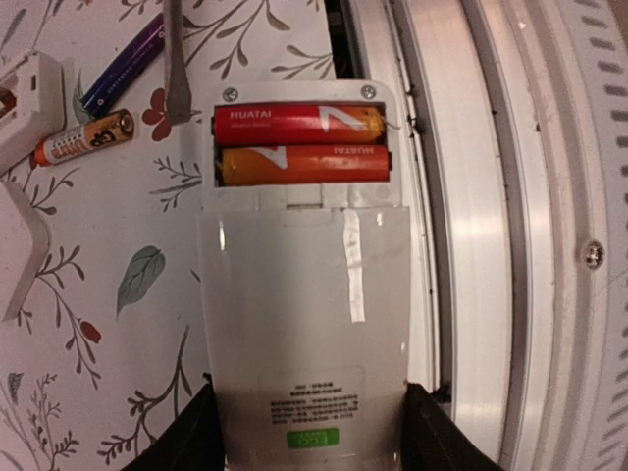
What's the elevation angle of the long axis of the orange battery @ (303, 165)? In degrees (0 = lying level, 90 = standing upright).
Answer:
7°.
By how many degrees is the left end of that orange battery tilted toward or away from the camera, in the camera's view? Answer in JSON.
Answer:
{"direction": "toward", "degrees": 3}
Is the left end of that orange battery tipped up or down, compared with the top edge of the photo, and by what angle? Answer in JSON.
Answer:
{"direction": "down", "degrees": 1}
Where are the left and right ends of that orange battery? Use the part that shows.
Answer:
(218, 168) and (389, 164)
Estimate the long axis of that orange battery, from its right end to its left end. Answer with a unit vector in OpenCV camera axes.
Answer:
[-1.00, 0.03, -0.07]
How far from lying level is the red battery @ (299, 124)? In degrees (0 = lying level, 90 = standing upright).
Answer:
8°.
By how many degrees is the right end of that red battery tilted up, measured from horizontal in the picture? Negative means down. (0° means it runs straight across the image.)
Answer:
0
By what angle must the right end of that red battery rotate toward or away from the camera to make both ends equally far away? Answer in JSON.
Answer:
{"turn": "toward", "degrees": 3}
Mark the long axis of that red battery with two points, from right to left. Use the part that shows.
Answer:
(384, 127) and (214, 126)
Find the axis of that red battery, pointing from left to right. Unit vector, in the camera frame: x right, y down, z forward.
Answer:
[1.00, -0.01, 0.10]
